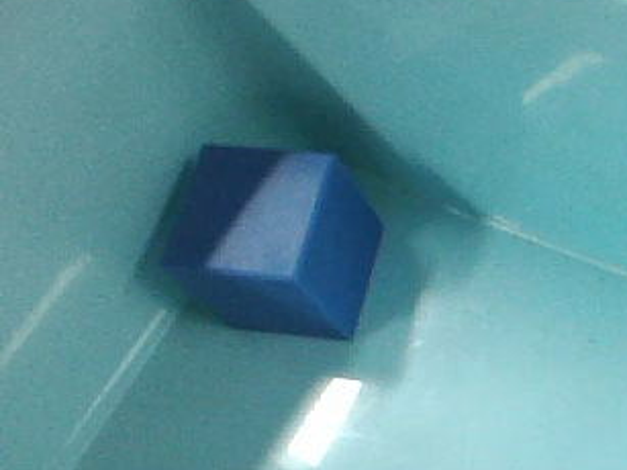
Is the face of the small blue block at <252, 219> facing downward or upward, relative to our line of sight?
Upward
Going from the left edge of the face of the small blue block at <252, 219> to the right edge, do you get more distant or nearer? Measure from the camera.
Nearer
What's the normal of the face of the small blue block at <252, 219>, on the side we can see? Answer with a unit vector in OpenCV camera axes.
(-0.37, -0.51, -0.78)
